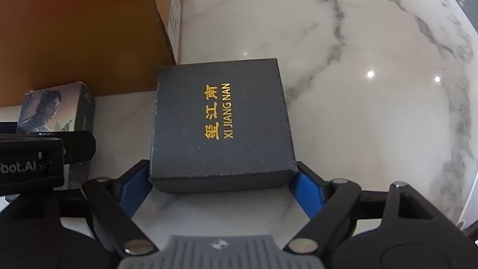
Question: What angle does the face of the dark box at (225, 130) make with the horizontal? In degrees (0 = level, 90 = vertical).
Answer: 1 degree

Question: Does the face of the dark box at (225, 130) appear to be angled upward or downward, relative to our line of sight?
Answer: Upward

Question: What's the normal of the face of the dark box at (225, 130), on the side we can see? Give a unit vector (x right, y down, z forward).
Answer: x=0.01, y=-0.44, z=-0.90

